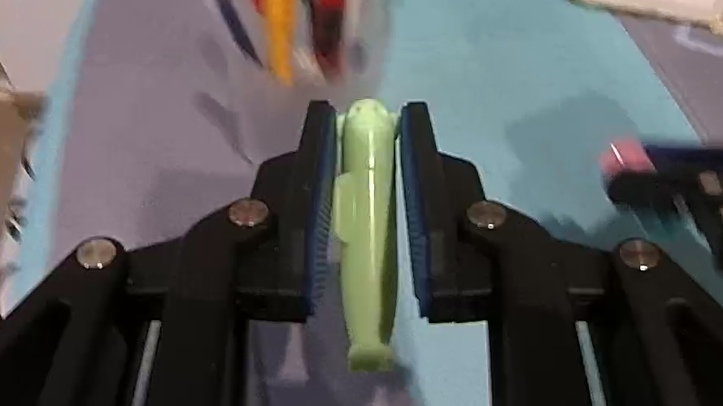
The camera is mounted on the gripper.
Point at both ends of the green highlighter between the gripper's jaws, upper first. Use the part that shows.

(363,99) and (373,371)

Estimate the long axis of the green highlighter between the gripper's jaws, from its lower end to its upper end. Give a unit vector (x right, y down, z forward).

[-0.03, -0.97, 0.22]

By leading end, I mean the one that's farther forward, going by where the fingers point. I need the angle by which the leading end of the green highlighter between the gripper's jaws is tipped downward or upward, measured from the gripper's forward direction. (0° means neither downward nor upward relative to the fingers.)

Up by 38°

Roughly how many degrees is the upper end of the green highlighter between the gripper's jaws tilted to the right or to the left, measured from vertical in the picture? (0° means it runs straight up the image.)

Left by 2°

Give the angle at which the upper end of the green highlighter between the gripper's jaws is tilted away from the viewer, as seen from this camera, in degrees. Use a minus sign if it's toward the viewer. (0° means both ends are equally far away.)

10

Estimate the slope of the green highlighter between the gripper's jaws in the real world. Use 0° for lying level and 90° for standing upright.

14°

